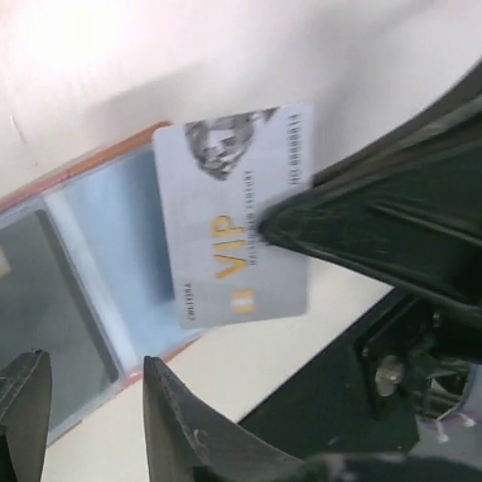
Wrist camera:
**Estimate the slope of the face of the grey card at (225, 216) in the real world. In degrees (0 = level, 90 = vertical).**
43 degrees

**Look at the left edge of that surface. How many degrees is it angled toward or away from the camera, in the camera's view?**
3 degrees toward

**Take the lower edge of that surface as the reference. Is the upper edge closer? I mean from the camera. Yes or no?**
yes

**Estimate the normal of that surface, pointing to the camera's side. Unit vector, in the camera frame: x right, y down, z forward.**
[0.08, 0.39, -0.92]

